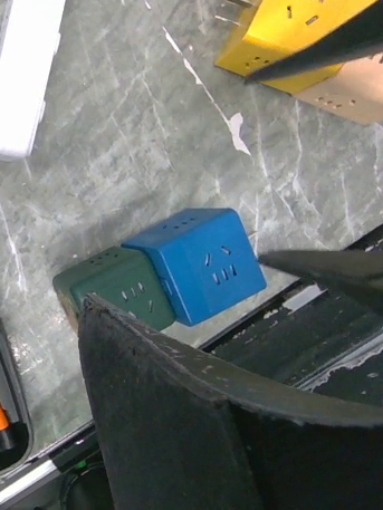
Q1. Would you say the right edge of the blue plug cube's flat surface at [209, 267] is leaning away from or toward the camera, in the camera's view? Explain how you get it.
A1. Normal (right, down, forward): (0.46, 0.11, -0.88)
Result: Away from the camera.

